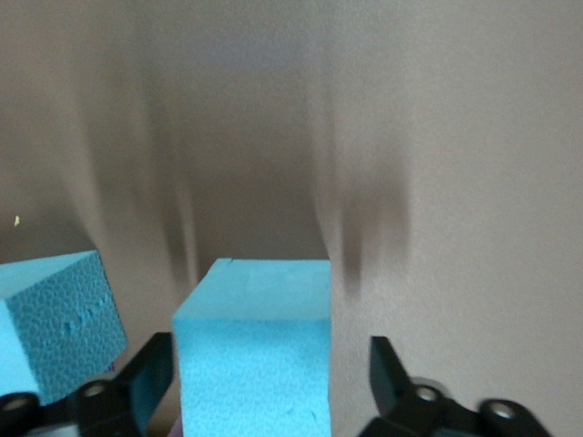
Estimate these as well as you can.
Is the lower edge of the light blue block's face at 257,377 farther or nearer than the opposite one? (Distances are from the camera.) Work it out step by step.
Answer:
Normal (right, down, forward): (-0.06, 0.21, -0.98)
Result: farther
